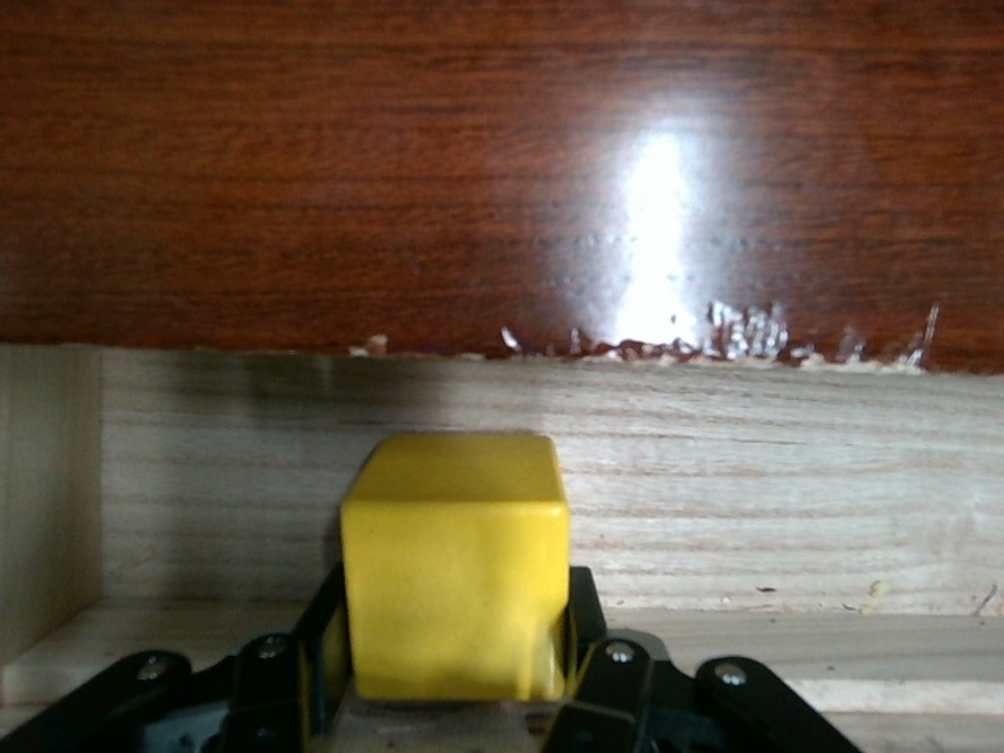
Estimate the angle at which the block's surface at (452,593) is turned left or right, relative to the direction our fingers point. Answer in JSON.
{"direction": "none", "degrees": 0}
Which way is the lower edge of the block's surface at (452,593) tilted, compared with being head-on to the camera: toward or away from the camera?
Away
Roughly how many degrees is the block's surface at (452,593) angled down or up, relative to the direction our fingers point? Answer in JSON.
{"direction": "down", "degrees": 2}
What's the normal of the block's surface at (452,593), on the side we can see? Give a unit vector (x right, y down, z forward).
x=0.00, y=0.14, z=-0.99
